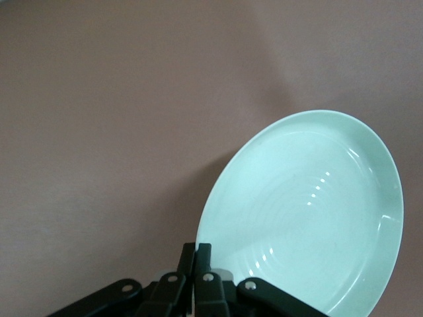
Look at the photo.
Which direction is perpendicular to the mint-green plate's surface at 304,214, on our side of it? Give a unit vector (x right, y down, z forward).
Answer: [0.33, 0.16, -0.93]
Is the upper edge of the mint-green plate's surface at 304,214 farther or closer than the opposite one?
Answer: Closer
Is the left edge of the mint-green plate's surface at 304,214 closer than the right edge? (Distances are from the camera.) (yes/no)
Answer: Yes
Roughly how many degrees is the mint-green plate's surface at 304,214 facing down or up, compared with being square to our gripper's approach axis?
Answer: Down by 6 degrees
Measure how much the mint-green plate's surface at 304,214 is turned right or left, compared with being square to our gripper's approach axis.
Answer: Right by 20 degrees
